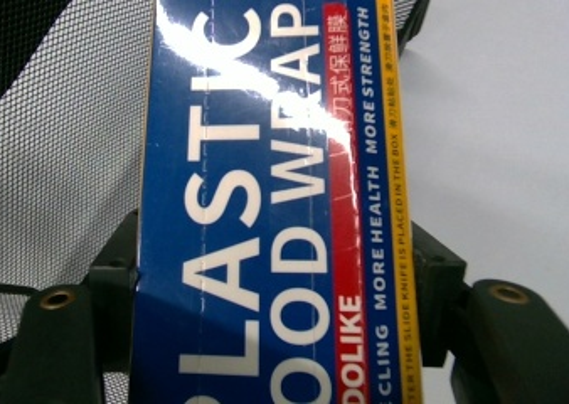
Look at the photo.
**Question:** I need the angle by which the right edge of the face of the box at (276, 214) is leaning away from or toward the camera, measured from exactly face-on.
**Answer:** 2° away

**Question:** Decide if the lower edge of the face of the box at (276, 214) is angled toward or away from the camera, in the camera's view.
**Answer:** Toward

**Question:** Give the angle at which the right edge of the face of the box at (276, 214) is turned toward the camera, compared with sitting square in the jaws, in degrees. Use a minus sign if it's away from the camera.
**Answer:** 5

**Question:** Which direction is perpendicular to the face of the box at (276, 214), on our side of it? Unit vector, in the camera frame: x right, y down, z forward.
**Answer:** x=0.06, y=-0.19, z=-0.98

